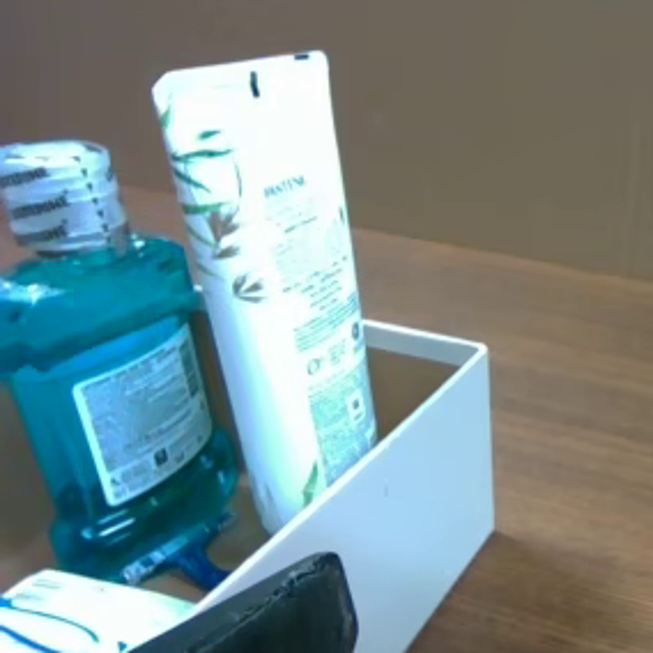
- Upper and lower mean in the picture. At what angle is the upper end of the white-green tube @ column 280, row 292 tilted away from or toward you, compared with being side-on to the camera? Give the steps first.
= Ends: upper column 234, row 52; lower column 325, row 517
Axis, lower to upper (right, down, forward): (-0.14, -0.92, -0.36)
Result: Toward me by 20°
